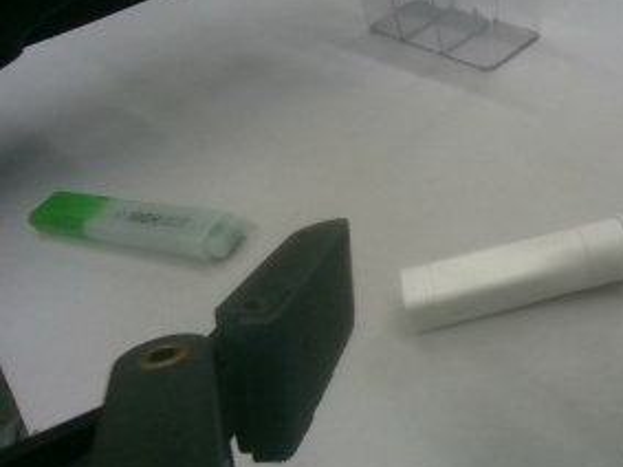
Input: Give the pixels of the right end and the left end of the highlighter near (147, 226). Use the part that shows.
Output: (241, 242) and (31, 208)
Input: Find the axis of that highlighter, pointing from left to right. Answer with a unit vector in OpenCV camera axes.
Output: [0.84, 0.14, -0.53]
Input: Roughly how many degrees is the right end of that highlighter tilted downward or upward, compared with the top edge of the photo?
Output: 9° downward
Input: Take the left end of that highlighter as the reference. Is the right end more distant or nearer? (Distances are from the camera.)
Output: nearer
